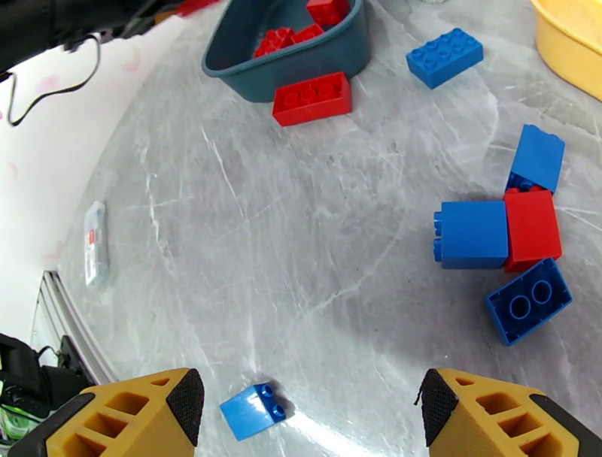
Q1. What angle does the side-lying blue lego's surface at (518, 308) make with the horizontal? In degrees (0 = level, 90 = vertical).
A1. 2 degrees

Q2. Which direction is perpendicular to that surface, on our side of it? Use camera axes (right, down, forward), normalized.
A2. x=-0.46, y=-0.28, z=-0.84

